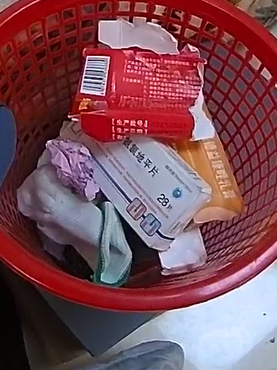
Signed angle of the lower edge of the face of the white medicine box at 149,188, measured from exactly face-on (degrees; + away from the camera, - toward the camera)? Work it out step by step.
Normal (right, down, forward): (-0.54, -0.10, -0.84)
Result: -6
